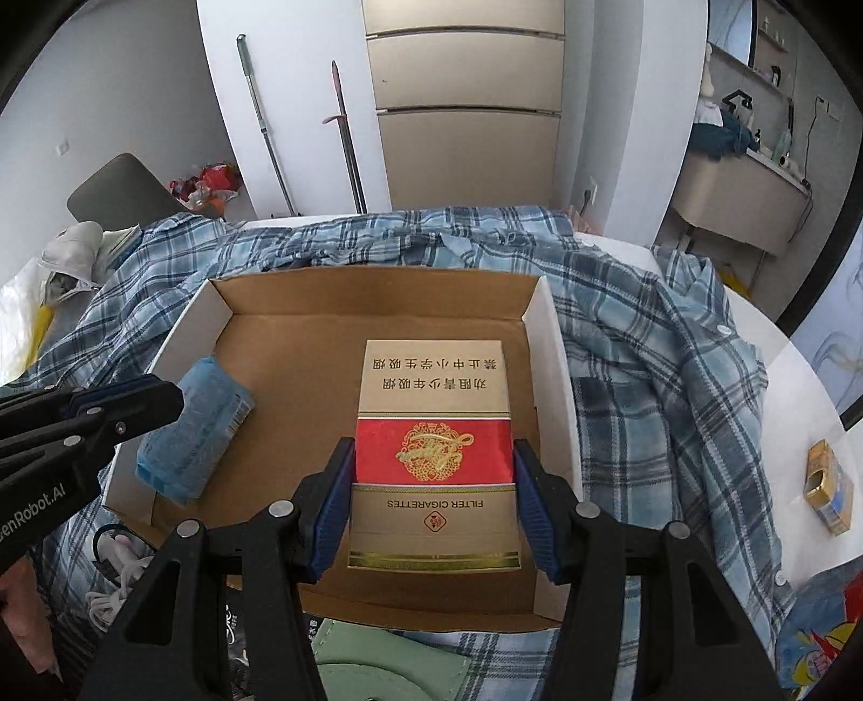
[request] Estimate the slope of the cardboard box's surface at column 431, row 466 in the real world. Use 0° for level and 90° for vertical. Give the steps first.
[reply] Normal (right, down, forward): [-0.03, -0.52, -0.85]
Up: [-0.04, -0.60, -0.80]
Result: 5 degrees
